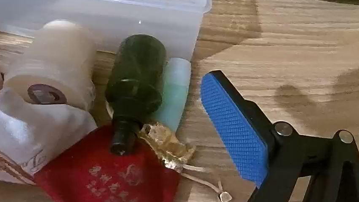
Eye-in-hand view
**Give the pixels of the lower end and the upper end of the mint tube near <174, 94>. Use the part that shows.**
<167, 130> and <180, 58>

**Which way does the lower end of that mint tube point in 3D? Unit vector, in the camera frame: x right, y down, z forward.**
(-0.14, 0.89, -0.44)

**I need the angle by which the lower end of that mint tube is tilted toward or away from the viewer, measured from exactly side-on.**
Toward by 28 deg.

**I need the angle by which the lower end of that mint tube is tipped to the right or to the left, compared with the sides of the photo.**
Left by 11 deg.

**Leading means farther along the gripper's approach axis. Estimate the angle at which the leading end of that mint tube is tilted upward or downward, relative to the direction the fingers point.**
Up by 31 deg.

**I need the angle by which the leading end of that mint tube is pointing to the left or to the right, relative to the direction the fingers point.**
Right by 22 deg.

